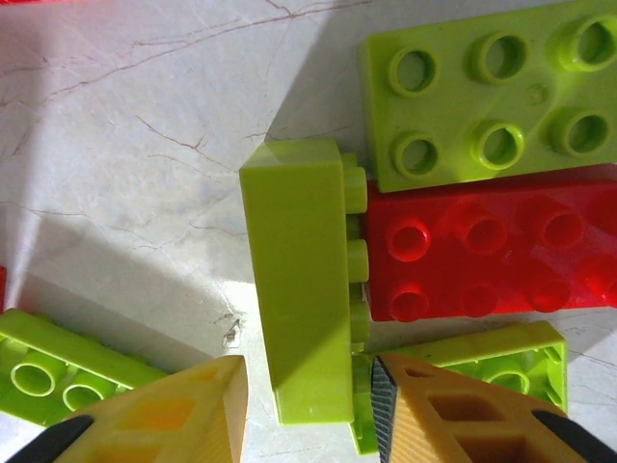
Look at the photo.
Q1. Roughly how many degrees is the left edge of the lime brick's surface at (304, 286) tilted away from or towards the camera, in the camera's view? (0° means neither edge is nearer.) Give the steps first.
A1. Normal (right, down, forward): x=-0.03, y=0.38, z=-0.93
Result: away from the camera by 2°

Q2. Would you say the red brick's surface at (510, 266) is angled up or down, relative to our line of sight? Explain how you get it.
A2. Normal (right, down, forward): x=-0.02, y=0.30, z=-0.95
Result: down

